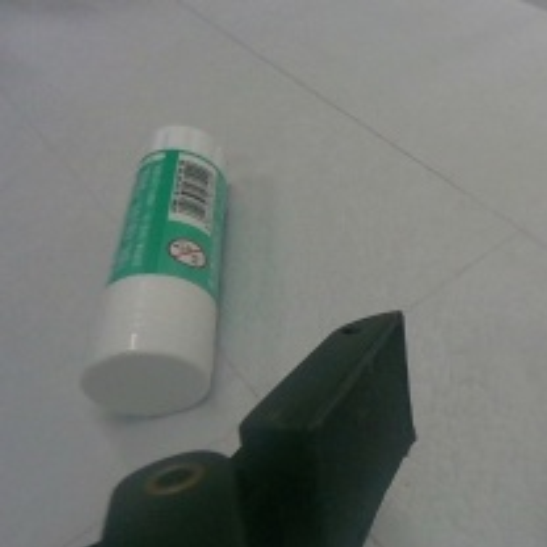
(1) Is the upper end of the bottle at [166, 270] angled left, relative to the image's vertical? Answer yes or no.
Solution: no
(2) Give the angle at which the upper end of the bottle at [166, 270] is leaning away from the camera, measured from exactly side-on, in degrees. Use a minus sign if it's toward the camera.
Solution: 45
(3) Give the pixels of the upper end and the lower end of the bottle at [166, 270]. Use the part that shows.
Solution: [193, 129] and [139, 415]
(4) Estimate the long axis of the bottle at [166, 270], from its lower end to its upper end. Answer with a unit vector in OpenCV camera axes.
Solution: [0.03, -0.72, 0.69]
